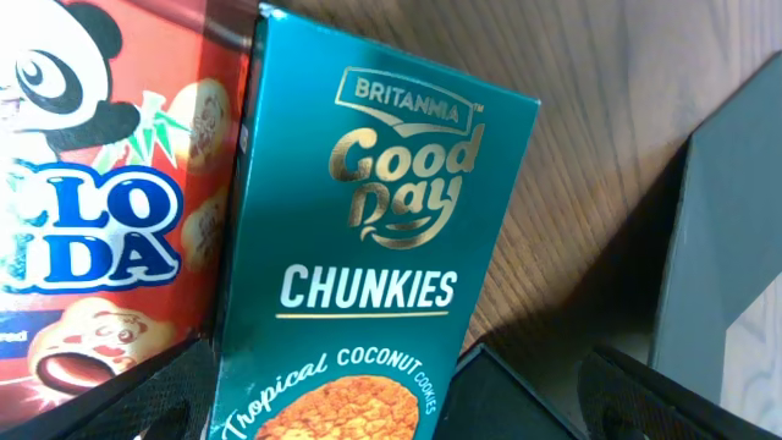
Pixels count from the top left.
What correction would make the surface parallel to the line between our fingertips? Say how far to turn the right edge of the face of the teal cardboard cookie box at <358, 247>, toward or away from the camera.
turn it 25 degrees toward the camera
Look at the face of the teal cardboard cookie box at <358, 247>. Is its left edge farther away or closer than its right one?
closer
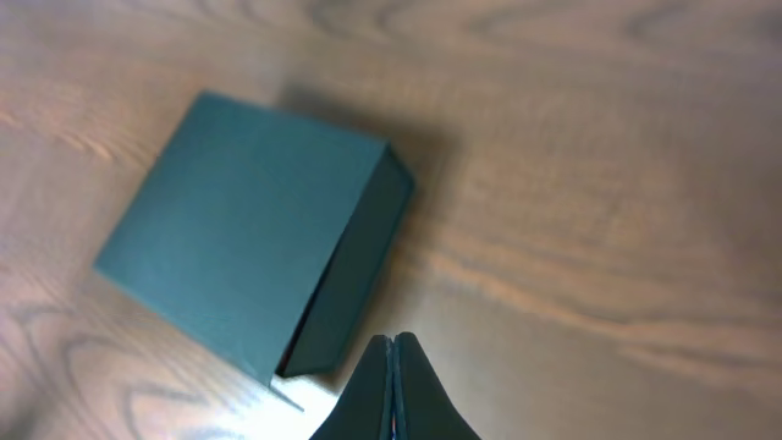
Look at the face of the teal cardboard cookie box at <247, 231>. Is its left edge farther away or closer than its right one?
farther away
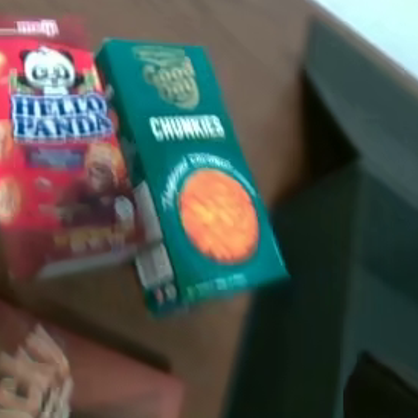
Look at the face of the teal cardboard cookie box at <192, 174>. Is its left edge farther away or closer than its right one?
closer
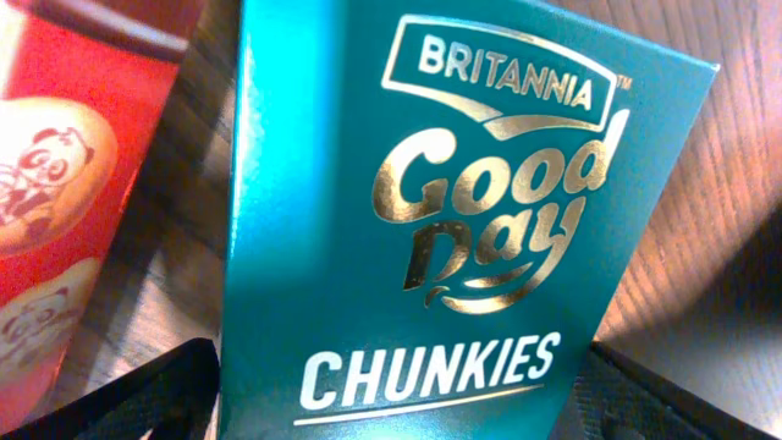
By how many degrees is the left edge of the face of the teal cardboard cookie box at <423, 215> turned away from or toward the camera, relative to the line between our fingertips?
15 degrees toward the camera
